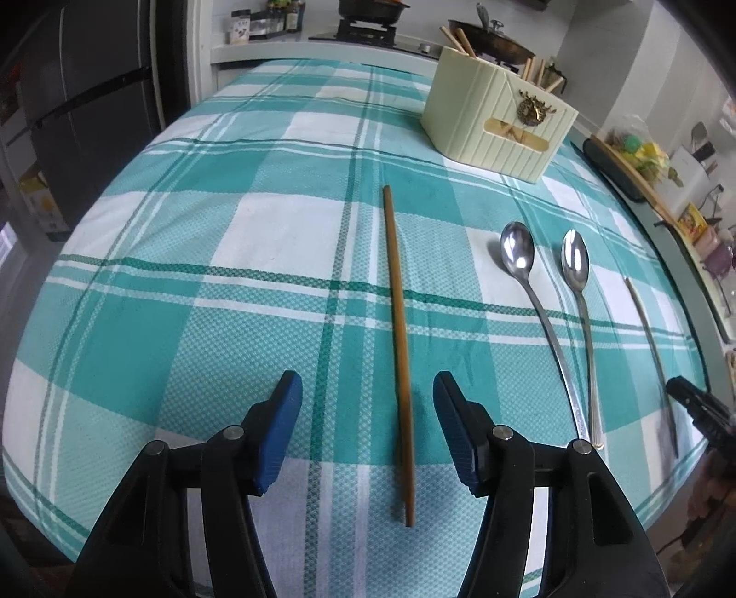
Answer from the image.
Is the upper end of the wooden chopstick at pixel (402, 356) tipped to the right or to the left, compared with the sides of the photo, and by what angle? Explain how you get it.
Ends: upper (385, 185); lower (409, 527)
Result: Left by 4 degrees

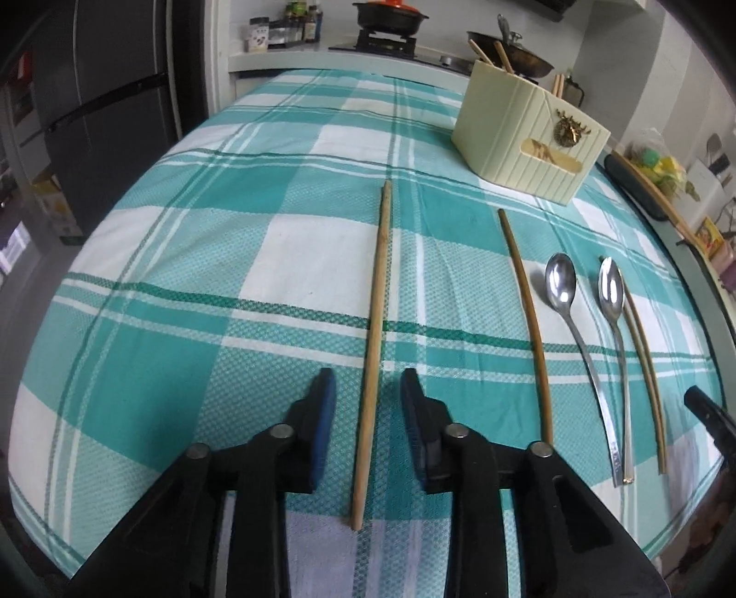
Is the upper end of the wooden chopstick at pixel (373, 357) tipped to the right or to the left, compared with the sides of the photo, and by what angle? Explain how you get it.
Ends: upper (387, 180); lower (355, 531)
Result: Right by 5 degrees

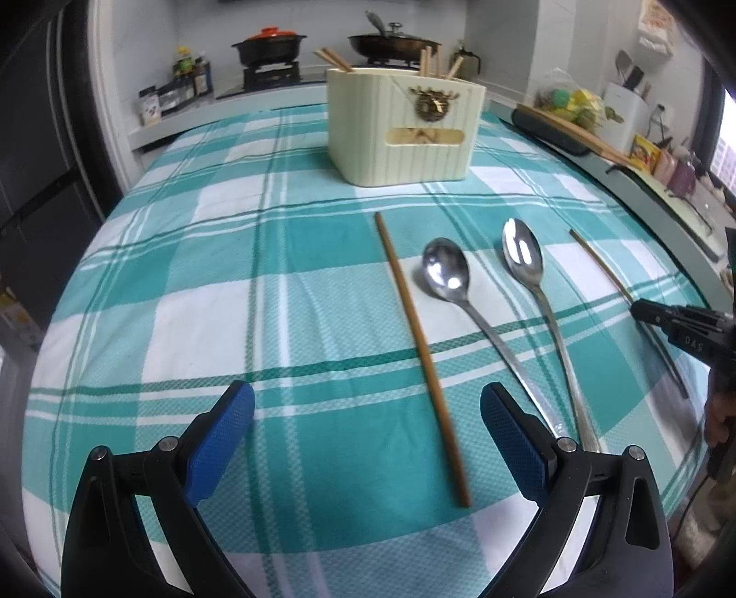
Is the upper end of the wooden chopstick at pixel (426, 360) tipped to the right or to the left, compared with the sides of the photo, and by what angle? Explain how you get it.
Ends: upper (375, 212); lower (467, 508)
Result: Left by 17 degrees

